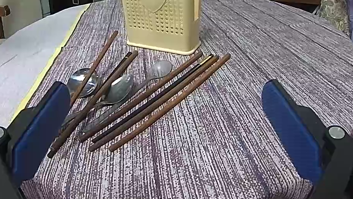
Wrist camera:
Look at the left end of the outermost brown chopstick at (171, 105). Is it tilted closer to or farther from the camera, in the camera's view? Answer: Closer.
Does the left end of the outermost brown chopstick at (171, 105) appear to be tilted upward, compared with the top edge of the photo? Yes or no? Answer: No.
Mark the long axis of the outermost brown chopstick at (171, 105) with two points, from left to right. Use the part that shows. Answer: (110, 150) and (229, 54)
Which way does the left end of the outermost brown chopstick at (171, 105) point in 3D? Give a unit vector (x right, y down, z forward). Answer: (-0.61, 0.50, -0.61)
